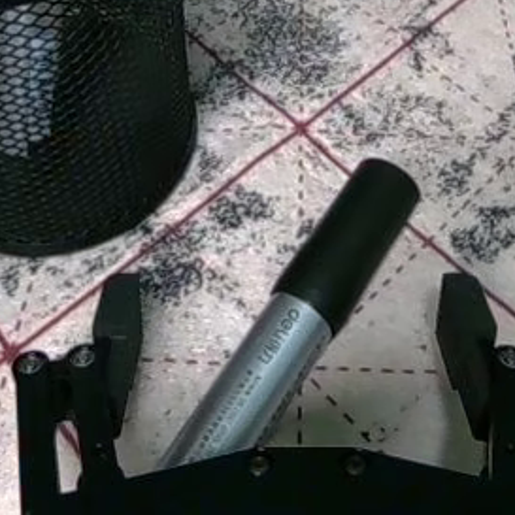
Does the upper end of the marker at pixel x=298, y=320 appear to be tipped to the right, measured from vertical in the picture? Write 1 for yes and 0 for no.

1

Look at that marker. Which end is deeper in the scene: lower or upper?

upper

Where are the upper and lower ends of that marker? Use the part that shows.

x=398, y=168 and x=186, y=488

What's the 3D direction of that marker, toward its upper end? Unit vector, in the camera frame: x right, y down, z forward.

(0.57, -0.75, 0.34)

